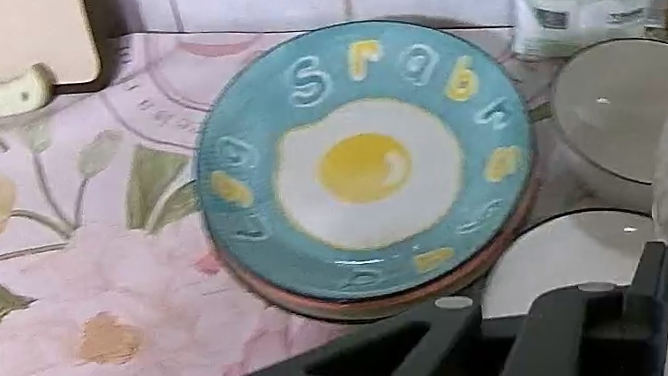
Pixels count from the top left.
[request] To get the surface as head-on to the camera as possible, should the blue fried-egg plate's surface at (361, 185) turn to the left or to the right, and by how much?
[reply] turn it to the right by 10 deg
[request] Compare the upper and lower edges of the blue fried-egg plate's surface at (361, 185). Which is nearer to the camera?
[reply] the lower edge
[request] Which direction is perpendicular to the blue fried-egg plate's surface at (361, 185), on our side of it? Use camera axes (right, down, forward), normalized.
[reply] [-0.16, -0.62, -0.77]
